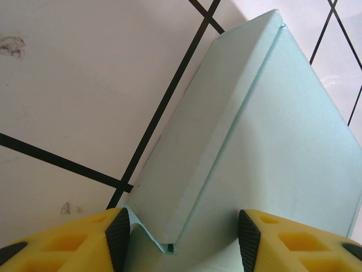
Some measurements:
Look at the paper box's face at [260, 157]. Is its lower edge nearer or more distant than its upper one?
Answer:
more distant
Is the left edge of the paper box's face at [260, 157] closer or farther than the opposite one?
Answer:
closer
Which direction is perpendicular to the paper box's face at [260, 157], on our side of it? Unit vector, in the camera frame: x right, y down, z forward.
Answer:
(0.54, 0.07, -0.84)
